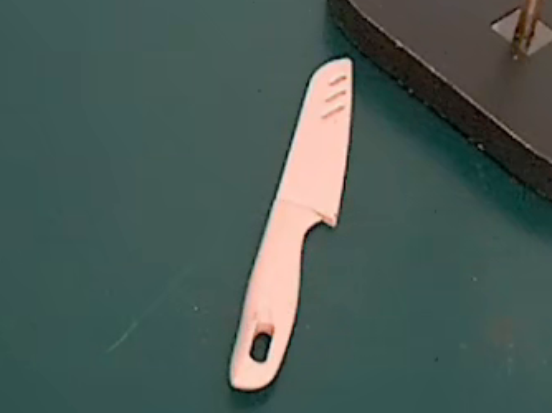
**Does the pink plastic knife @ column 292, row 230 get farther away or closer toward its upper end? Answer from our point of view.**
Farther away

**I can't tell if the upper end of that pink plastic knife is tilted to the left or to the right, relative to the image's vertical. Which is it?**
Right

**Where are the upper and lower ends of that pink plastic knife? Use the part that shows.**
column 345, row 57 and column 243, row 391

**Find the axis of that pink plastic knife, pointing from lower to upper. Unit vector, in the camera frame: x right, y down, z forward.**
(0.24, -0.64, 0.73)

